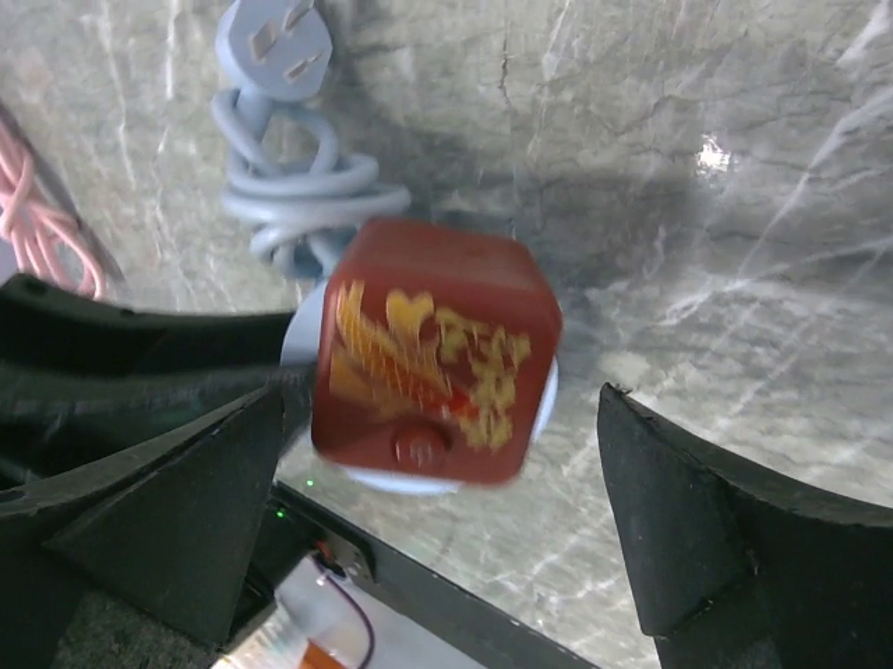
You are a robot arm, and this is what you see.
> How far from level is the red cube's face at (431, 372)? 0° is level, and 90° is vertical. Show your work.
Normal (right, down, forward): (-0.01, 0.36, -0.93)
Up: (-0.56, 0.56, -0.61)
Result: 39°
